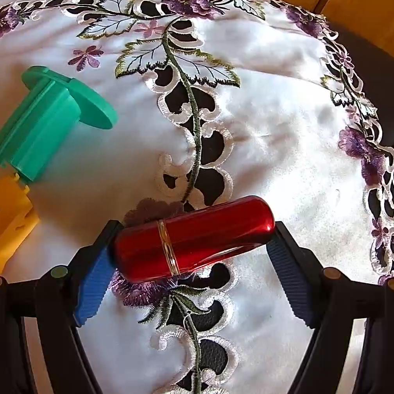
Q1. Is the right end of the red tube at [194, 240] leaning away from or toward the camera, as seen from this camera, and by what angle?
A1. Away by 5°.

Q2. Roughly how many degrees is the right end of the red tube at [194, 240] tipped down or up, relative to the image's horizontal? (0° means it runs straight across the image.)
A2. Up by 17°.

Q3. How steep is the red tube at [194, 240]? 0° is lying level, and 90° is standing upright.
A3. 8°.

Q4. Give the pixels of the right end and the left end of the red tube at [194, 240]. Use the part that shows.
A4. [272, 213] and [115, 261]

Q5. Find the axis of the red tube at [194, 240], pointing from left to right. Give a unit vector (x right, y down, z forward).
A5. x=0.95, y=-0.28, z=0.13

